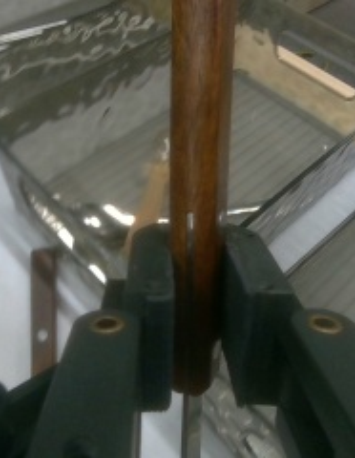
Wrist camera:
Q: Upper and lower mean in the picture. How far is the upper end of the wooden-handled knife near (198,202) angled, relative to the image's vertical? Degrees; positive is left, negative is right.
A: -1
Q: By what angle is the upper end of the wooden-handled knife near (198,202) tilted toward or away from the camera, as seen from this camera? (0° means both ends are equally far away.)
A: toward by 13°
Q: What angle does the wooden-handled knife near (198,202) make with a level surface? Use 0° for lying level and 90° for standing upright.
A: 48°
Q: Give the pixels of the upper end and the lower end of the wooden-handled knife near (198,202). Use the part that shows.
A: (202,0) and (193,394)
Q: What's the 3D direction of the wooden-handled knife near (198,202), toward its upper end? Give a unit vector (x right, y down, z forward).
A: (0.01, -0.97, -0.25)
